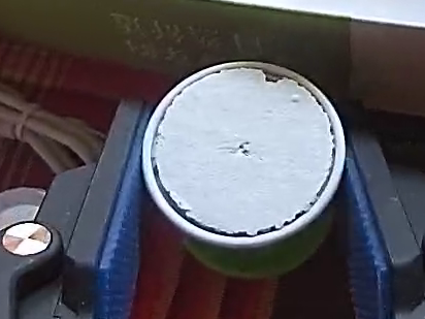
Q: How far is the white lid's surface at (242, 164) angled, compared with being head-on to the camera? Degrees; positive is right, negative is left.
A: -5
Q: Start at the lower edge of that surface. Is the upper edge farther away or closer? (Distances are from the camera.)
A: farther away
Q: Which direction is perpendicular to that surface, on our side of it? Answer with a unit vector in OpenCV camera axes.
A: [-0.12, -0.38, -0.92]
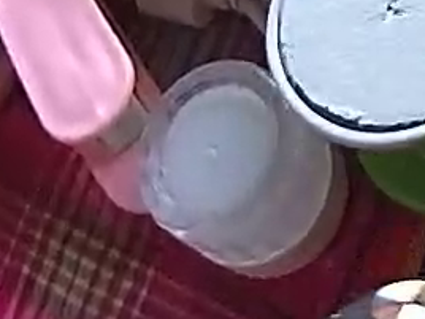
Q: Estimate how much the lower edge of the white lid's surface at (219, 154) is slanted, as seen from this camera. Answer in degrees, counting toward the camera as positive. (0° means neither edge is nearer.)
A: 25
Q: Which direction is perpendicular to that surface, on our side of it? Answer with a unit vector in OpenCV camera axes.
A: [-0.48, -0.37, -0.80]
